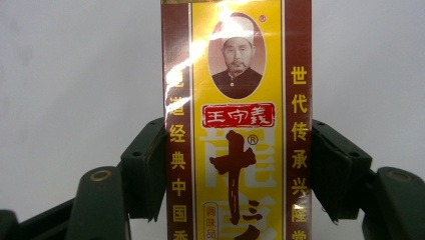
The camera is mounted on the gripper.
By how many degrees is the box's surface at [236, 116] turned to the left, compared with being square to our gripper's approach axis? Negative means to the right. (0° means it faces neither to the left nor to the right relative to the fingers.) 3
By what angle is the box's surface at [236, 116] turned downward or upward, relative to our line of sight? 2 degrees downward
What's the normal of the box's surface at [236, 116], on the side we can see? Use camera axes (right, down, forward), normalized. (-0.05, 0.05, -1.00)
